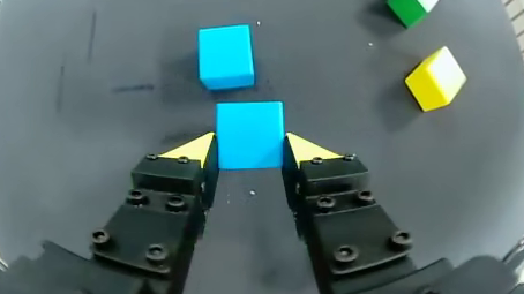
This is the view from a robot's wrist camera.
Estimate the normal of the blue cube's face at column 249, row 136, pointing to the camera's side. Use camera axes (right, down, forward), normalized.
(0.03, 0.06, -1.00)
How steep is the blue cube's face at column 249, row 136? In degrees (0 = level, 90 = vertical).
2 degrees.
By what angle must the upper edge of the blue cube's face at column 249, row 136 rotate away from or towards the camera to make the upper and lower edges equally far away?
Turn it away from the camera by 1 degree.
